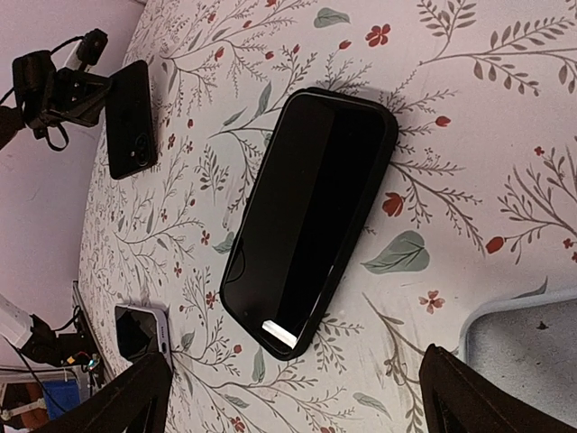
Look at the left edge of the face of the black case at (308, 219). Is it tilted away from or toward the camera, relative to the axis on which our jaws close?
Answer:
away
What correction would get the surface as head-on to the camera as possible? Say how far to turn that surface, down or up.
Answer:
turn it down by 5 degrees
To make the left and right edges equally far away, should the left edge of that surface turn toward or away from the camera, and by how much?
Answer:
turn it toward the camera by 37 degrees
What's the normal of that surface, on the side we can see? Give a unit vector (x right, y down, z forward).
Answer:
[-0.65, -0.08, -0.76]
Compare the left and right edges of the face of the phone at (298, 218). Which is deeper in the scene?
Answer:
left
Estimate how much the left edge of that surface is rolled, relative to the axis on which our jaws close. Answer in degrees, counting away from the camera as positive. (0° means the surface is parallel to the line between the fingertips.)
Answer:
39
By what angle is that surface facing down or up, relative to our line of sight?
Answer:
up by 6 degrees
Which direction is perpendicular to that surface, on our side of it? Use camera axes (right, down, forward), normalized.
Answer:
[-0.65, -0.08, -0.76]
